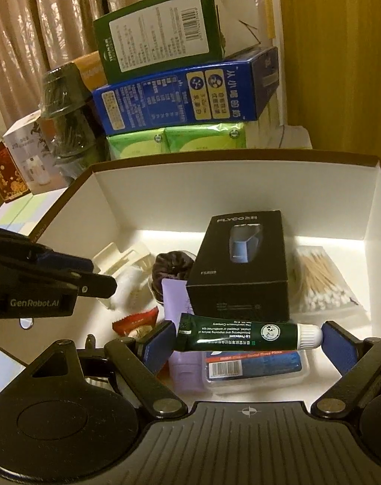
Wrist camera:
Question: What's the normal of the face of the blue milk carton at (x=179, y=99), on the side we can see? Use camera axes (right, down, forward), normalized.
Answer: [-0.36, 0.71, -0.61]

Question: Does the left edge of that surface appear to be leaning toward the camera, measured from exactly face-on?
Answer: nope

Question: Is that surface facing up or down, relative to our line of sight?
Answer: down

